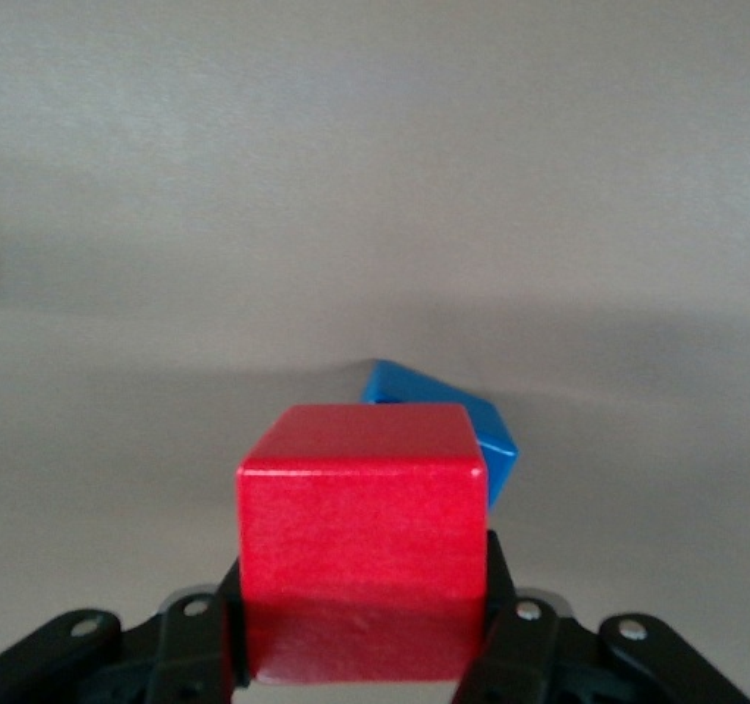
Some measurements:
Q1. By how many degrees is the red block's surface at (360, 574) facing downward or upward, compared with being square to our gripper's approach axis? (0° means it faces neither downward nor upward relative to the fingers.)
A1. 1 deg down

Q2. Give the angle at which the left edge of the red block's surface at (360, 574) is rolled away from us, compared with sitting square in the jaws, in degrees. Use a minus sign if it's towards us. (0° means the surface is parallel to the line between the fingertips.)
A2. -1

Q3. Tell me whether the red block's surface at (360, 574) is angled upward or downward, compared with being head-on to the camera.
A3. down

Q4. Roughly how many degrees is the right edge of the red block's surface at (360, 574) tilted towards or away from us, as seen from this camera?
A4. 4 deg towards

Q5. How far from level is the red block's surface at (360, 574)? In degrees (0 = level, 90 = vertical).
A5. 5 deg

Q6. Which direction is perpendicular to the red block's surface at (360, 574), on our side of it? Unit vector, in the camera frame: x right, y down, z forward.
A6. x=-0.05, y=0.12, z=-0.99

